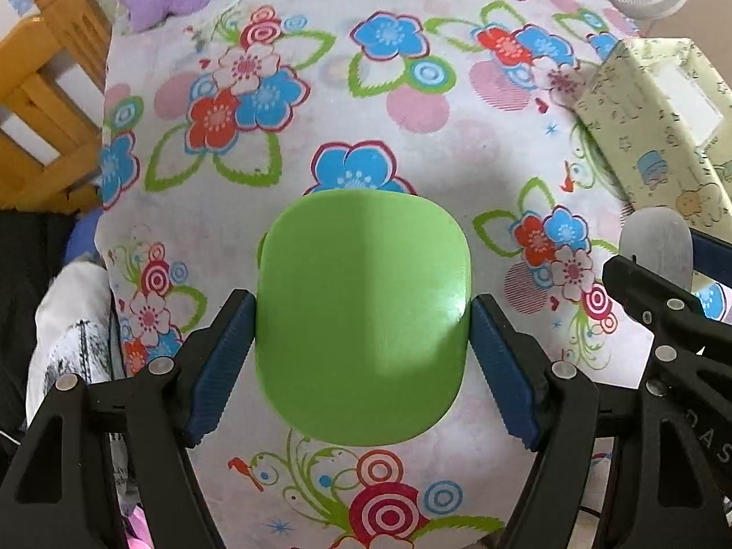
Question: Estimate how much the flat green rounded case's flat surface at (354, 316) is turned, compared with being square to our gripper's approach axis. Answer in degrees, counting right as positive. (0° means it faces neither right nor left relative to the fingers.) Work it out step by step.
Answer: Normal (right, down, forward): (-0.02, -0.05, -1.00)
Fingers: (-0.03, -0.45, 0.89)
Result: -3

